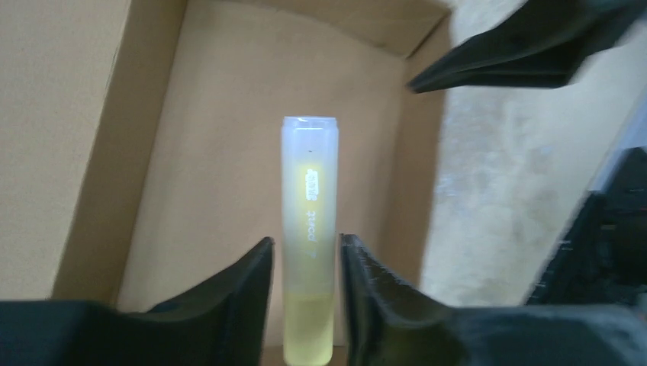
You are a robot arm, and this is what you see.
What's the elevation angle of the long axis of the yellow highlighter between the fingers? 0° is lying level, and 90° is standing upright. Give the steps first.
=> Ends: upper column 312, row 116; lower column 307, row 365
Axis, lower to upper (right, down, forward): x=0.03, y=-0.98, z=-0.21
Up: x=0.22, y=-0.09, z=-0.97
Result: 18 degrees.
